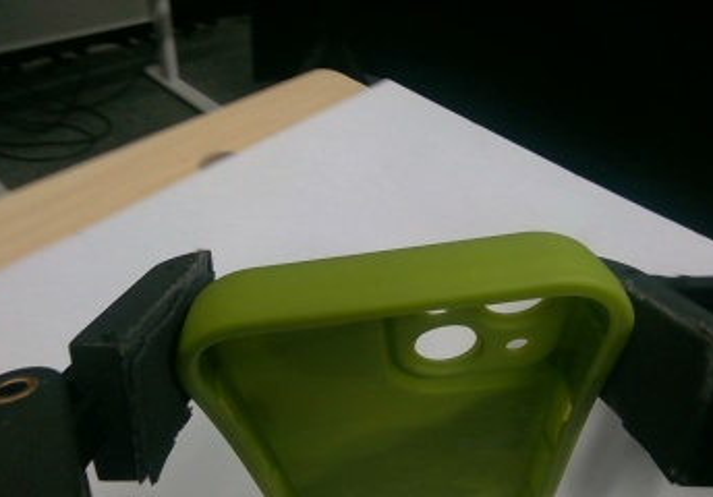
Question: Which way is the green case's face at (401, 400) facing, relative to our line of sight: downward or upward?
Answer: Down

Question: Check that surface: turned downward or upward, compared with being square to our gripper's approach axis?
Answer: Down

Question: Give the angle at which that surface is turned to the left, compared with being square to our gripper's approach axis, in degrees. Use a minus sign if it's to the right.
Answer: -3

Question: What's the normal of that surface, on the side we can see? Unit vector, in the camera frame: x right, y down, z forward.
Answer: x=0.05, y=0.58, z=-0.81

